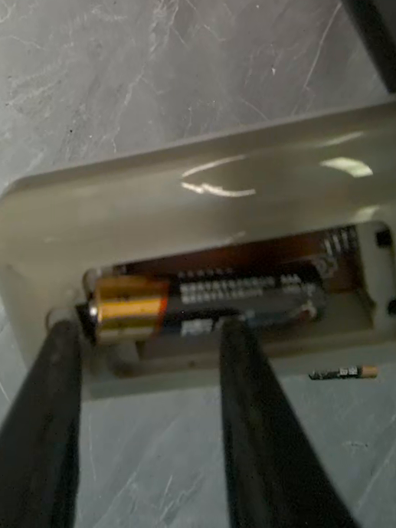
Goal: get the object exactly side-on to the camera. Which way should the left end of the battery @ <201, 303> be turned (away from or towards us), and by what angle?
0°
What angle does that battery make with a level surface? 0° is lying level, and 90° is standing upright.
15°
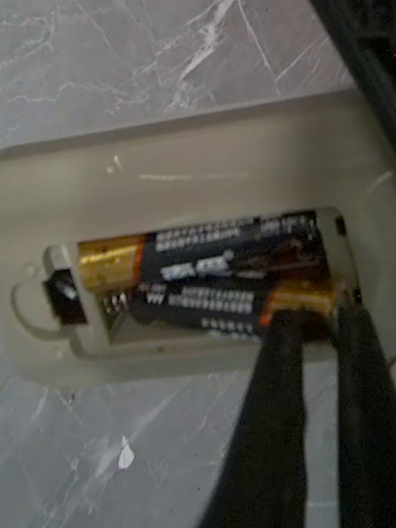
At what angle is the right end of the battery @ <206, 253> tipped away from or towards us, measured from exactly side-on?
23° towards
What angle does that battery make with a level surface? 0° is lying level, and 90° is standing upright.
34°
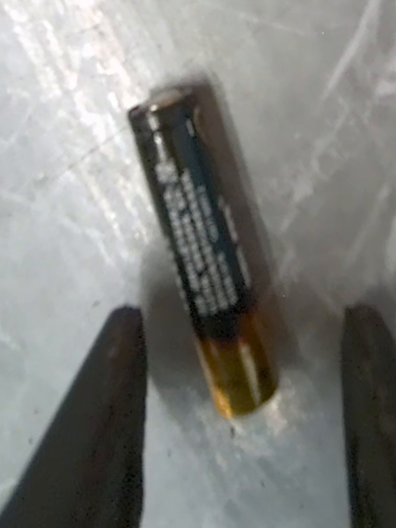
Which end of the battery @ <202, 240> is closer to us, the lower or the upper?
Upper
